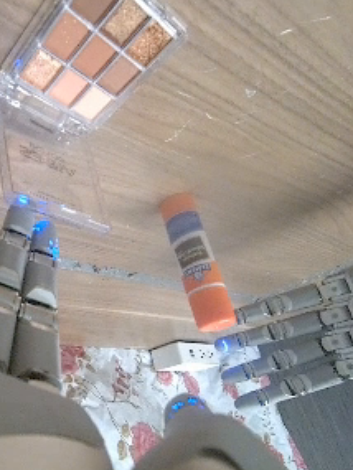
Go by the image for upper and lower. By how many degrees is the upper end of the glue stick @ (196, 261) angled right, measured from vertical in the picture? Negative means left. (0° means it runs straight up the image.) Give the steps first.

Ends: upper (174, 194); lower (218, 330)
Result: -18

